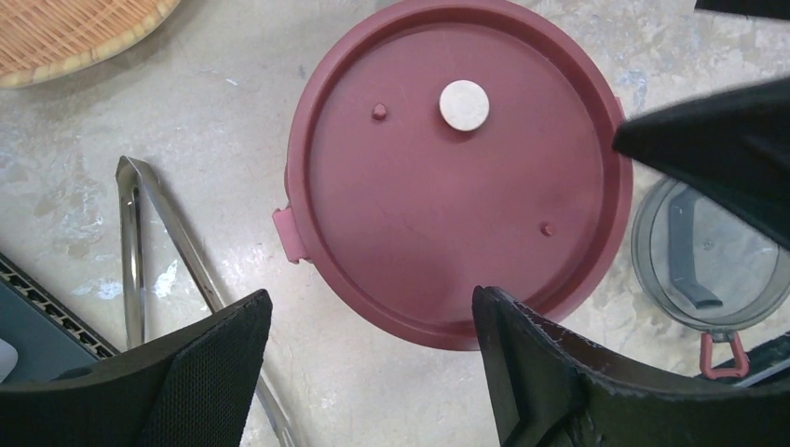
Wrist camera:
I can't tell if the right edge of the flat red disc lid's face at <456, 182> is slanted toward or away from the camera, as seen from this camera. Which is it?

Away

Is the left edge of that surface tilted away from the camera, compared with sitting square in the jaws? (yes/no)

No

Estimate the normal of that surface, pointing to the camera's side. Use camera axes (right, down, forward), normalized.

(0.14, 0.02, -0.99)

